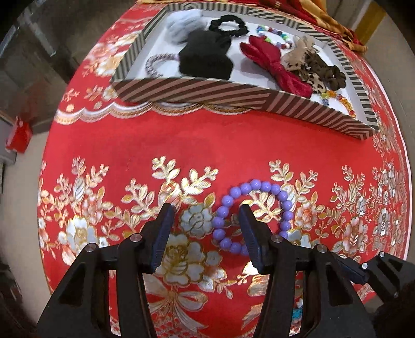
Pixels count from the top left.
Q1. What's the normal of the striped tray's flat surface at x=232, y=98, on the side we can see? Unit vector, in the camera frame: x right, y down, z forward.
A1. [-0.10, 0.98, -0.18]

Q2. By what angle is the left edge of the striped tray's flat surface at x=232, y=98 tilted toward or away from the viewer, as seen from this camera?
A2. 3° away

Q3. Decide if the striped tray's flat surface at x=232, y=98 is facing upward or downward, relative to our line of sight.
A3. Down

